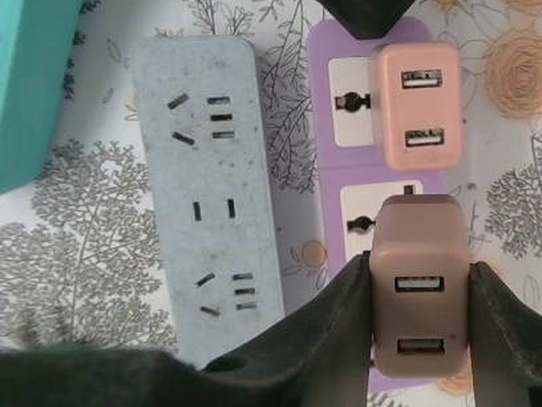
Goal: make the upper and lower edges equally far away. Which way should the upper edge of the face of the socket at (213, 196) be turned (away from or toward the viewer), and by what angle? turn it away from the viewer by 12 degrees
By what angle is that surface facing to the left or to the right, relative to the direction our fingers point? right by 15 degrees
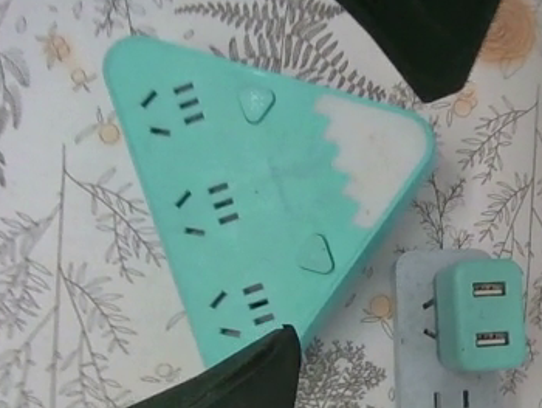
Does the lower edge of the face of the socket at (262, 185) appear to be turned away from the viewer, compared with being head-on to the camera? no
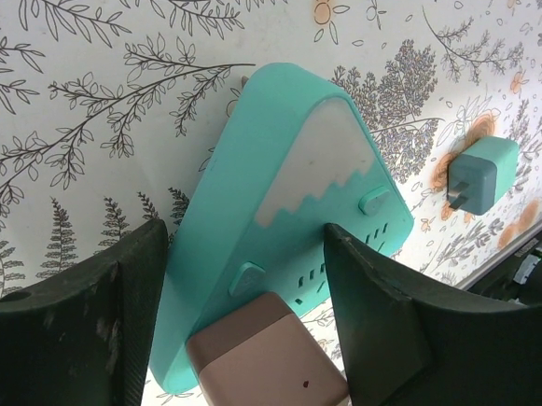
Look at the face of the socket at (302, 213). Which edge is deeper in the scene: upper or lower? lower
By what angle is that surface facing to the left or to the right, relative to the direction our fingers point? right by 34 degrees
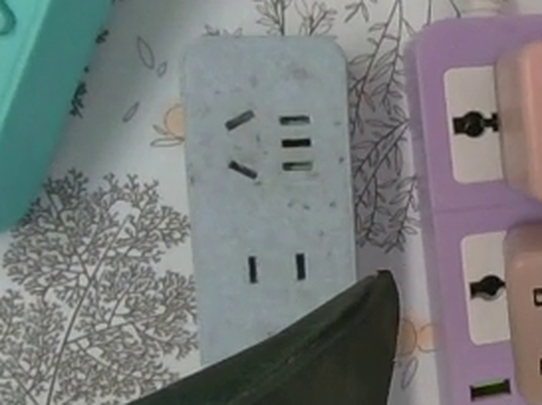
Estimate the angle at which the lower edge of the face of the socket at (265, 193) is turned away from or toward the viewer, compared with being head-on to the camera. away by 5 degrees
